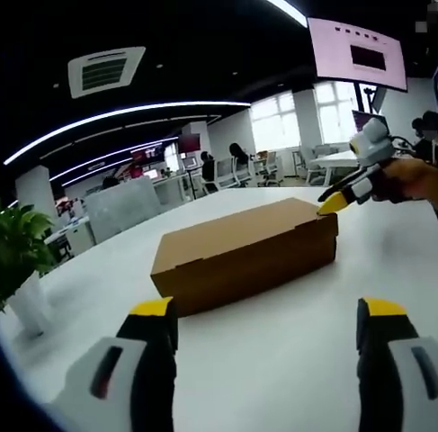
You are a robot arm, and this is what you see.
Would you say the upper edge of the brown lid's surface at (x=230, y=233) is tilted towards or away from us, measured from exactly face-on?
Away.

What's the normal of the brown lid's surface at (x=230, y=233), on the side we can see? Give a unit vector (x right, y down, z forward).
(-0.25, -0.93, -0.28)

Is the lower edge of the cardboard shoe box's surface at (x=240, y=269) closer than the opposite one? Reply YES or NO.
NO

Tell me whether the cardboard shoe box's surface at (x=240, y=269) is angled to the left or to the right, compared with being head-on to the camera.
Right.

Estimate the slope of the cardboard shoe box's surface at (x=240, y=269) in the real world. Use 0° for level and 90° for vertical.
88°.

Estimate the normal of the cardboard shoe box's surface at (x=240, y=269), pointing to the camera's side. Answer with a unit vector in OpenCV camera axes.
(0.15, 0.30, -0.94)

